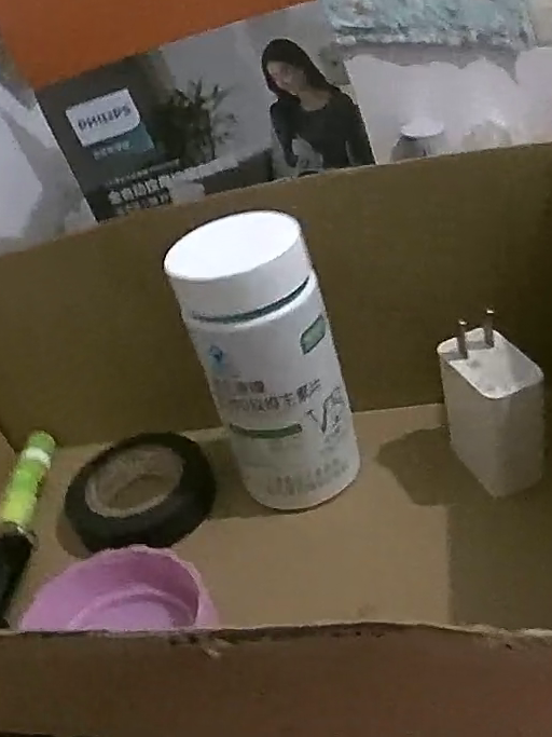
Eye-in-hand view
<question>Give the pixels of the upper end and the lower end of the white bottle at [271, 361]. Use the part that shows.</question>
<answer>[222, 218] and [311, 506]</answer>
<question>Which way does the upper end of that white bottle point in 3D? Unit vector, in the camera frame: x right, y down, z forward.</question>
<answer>(-0.24, -0.84, -0.48)</answer>
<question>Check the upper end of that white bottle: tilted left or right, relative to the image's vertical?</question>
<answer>Left.</answer>
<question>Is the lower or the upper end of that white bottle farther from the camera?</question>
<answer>The lower end.</answer>
